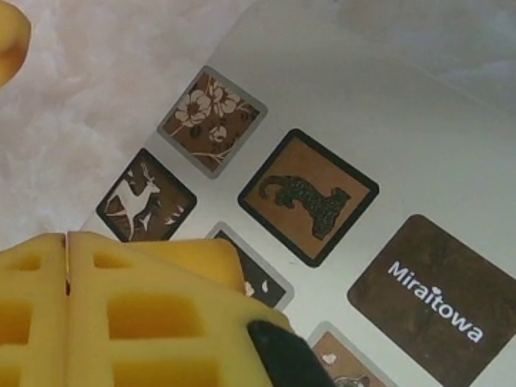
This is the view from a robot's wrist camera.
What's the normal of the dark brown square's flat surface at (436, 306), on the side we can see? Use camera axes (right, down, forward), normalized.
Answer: [-0.32, -0.14, -0.94]
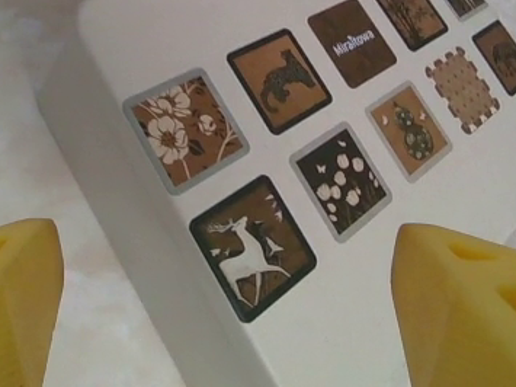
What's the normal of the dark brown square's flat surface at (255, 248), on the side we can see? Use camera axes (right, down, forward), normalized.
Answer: [0.49, -0.23, -0.84]
